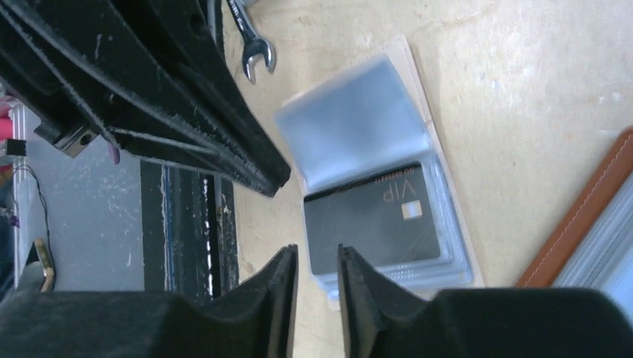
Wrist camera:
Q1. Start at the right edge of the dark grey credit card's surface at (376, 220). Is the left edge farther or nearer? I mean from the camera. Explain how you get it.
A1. Normal (right, down, forward): (-0.59, -0.12, -0.80)
Result: Farther

